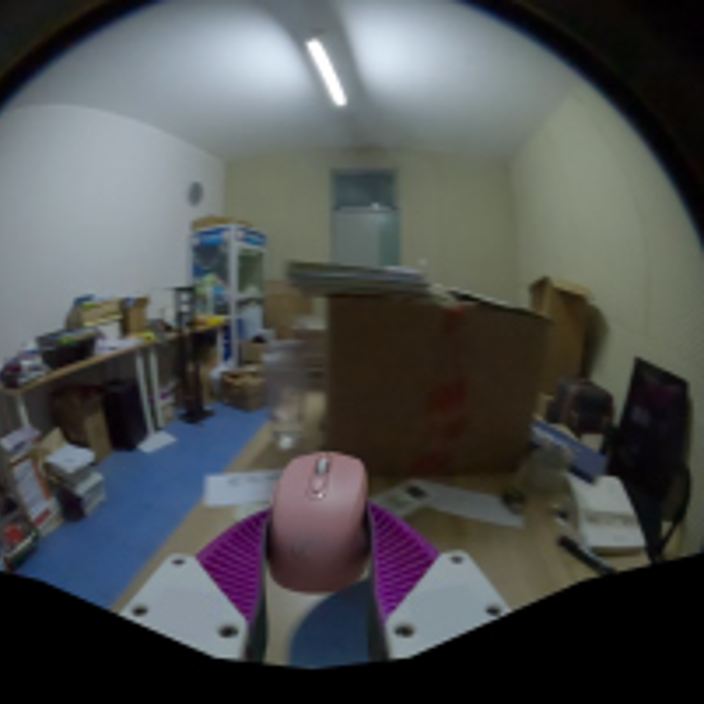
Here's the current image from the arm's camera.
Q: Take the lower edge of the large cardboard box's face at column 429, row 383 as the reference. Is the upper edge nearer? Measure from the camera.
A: Yes.
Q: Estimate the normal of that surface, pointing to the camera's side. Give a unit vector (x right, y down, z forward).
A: [0.03, 0.20, -0.98]
